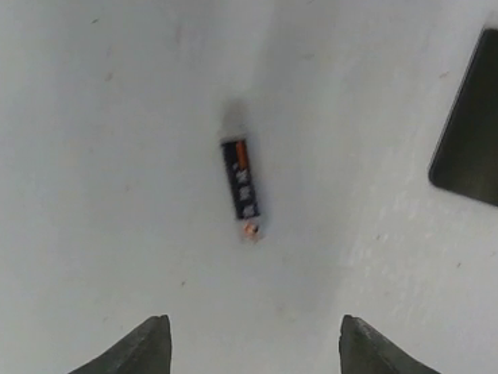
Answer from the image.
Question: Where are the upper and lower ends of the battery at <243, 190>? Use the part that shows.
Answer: <231, 138> and <255, 240>

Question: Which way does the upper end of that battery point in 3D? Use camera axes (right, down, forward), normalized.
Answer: [-0.22, -0.96, -0.19]

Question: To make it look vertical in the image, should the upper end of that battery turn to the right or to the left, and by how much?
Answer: Turn it 13 deg to the right

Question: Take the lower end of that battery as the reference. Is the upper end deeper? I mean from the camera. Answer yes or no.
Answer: No

